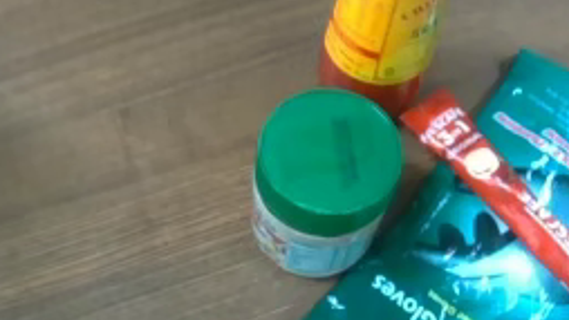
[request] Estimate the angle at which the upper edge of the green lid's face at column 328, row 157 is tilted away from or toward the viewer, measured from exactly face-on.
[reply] 28° away from the viewer.
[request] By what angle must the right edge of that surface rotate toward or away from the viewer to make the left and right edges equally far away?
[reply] Turn it 6° toward the viewer.
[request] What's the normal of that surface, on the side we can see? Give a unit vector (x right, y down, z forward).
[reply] (0.04, -0.46, -0.89)
